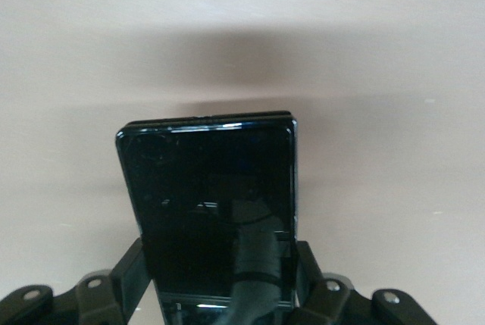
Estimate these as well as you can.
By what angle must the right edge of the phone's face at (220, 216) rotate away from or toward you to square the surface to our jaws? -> turn it away from me by 4 degrees
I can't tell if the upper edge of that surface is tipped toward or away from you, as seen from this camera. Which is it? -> toward
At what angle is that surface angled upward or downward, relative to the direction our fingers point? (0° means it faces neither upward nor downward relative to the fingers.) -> down by 14 degrees
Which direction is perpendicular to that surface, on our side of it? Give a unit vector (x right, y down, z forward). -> (-0.06, 0.42, -0.91)
